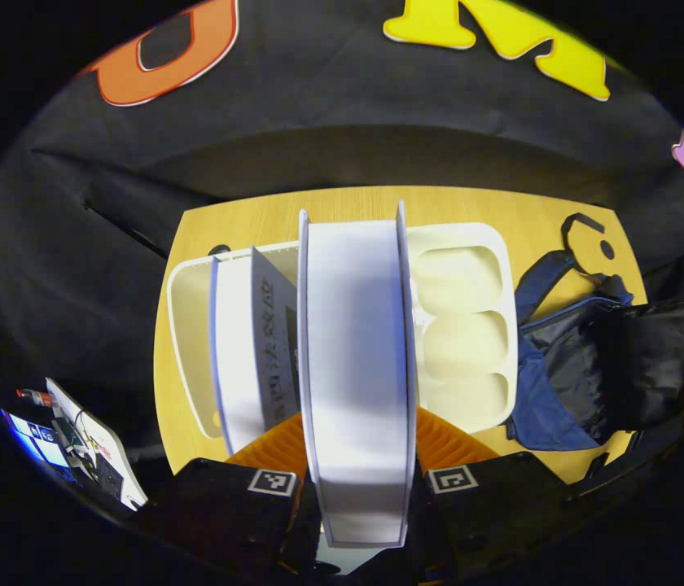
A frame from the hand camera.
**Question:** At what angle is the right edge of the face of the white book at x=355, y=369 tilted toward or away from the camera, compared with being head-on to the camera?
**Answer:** Toward the camera by 1°.

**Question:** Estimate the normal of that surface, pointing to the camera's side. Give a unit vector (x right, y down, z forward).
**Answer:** [-0.06, -0.26, -0.96]

